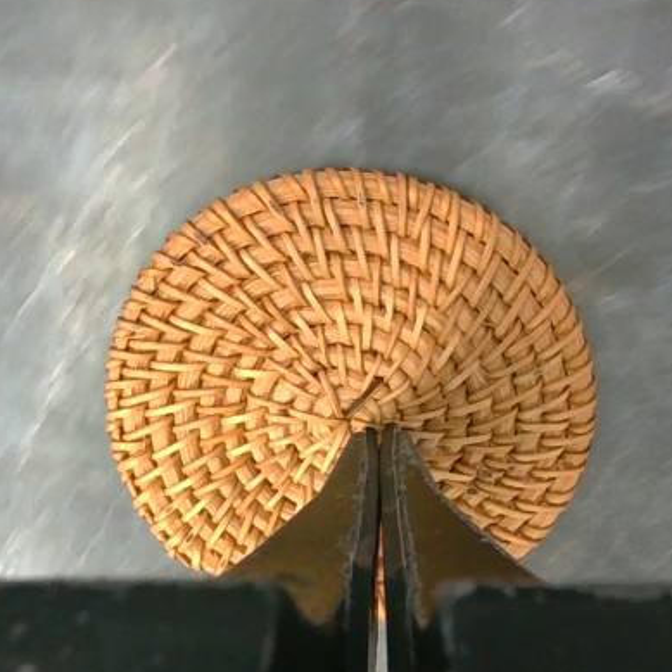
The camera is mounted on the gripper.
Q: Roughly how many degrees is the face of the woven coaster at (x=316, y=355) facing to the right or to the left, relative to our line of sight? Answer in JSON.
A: {"direction": "left", "degrees": 6}
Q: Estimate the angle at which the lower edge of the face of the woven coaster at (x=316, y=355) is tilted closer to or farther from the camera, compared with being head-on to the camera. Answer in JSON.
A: {"direction": "farther", "degrees": 10}
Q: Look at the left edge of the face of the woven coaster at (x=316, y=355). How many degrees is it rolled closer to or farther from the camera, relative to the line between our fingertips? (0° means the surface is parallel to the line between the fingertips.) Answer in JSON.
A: {"direction": "farther", "degrees": 1}
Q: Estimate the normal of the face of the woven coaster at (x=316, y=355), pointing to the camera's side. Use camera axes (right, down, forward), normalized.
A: (-0.08, 0.15, -0.98)
